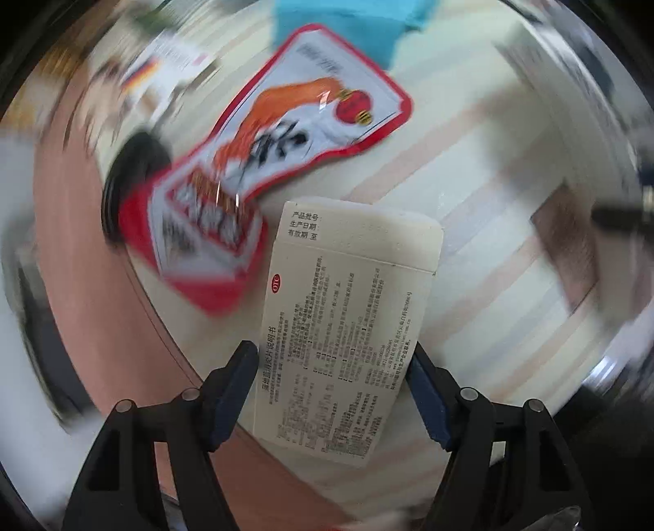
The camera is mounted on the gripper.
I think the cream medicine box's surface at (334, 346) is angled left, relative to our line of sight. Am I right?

Yes.

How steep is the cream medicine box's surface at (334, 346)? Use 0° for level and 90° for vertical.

1°.

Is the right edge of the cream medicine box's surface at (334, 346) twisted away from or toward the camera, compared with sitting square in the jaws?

Toward the camera.

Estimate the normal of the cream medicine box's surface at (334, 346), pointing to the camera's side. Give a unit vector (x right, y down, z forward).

(-0.18, 0.01, -0.98)

